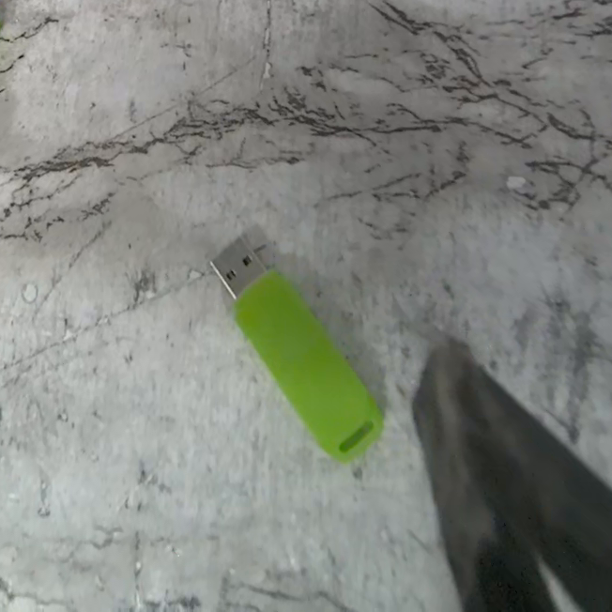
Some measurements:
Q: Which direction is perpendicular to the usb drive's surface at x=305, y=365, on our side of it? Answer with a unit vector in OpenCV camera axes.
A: x=-0.04, y=0.06, z=-1.00
